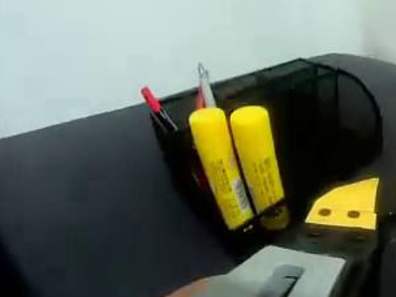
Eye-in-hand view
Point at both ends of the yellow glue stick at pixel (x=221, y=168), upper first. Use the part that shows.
(x=206, y=107) and (x=241, y=226)
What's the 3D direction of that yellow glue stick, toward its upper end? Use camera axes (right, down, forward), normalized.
x=-0.22, y=-0.87, z=-0.44
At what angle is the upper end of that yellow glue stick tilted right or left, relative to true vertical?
1 degree right
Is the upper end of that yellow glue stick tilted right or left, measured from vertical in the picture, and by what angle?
17 degrees left
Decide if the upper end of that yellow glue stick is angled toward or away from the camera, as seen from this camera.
Toward
